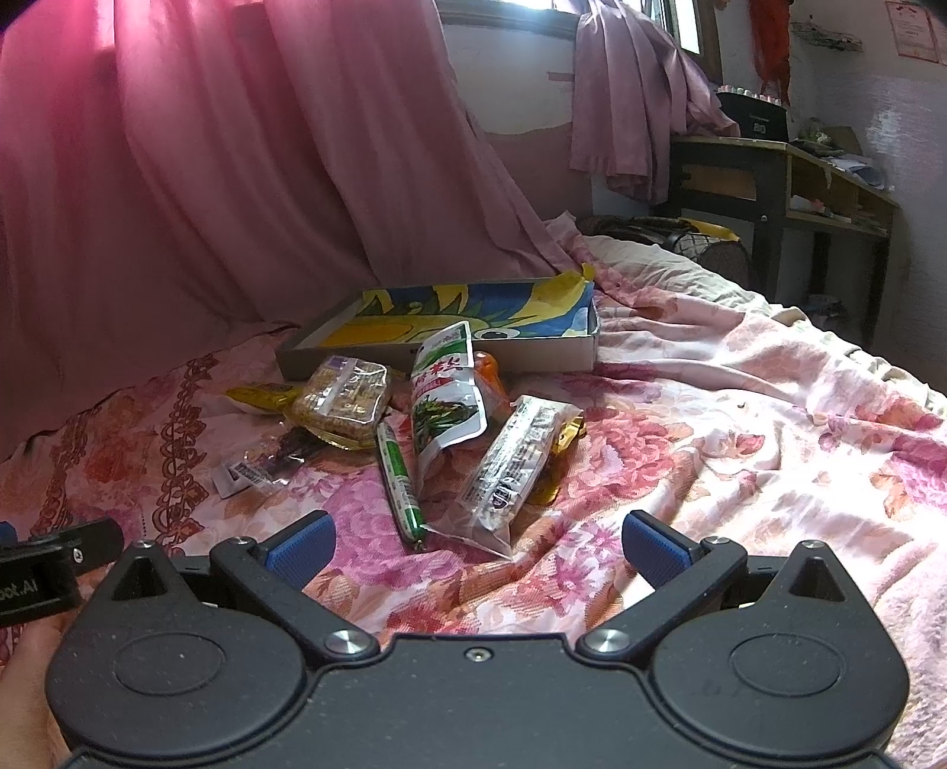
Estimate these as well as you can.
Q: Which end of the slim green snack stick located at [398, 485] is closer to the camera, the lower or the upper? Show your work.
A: Ends: upper [382, 420]; lower [416, 549]
Axis, lower to upper (right, down, forward): [-0.30, -0.48, 0.83]
Result: lower
